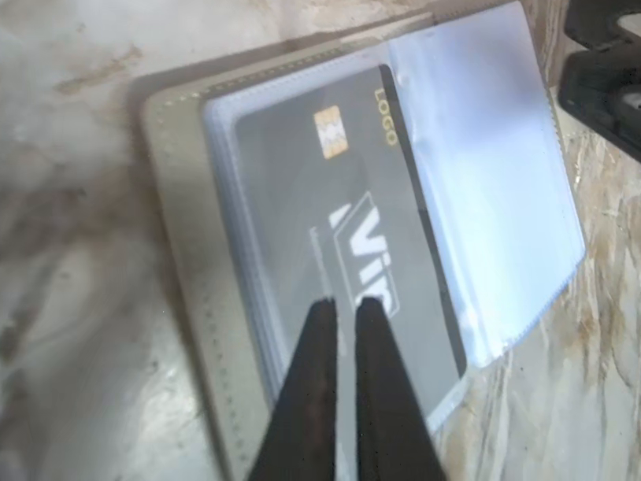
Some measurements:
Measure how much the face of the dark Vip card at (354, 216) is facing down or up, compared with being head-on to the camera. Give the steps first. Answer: Normal (right, down, forward): [0.59, 0.09, -0.80]
Result: down by 4 degrees
